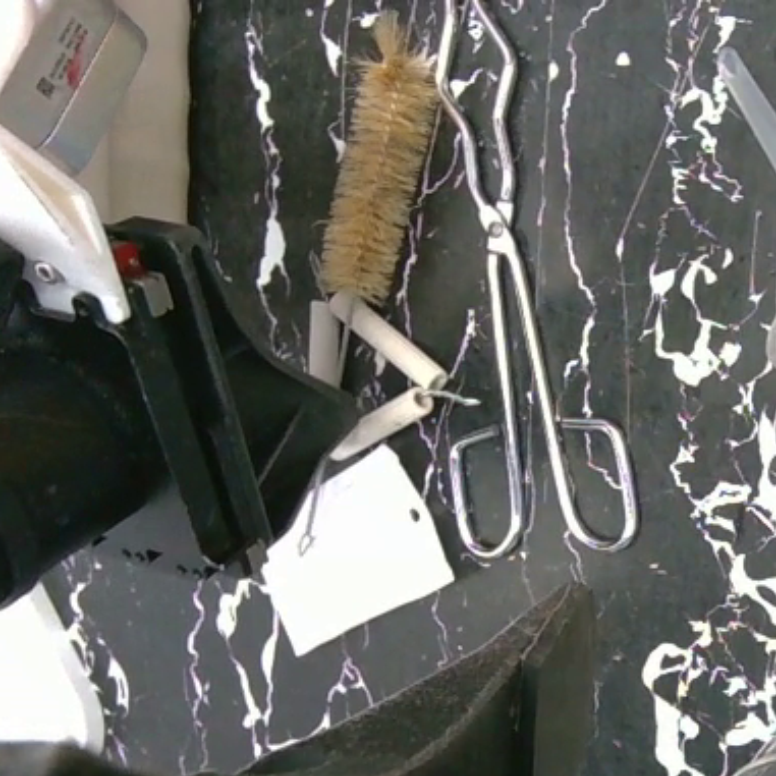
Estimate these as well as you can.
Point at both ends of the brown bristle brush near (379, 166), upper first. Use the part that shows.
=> (415, 24) and (346, 299)
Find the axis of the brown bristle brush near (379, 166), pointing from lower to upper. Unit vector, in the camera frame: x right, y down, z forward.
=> [0.25, -0.93, -0.26]
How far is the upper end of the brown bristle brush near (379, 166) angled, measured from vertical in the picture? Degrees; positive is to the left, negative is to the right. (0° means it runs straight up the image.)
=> -14
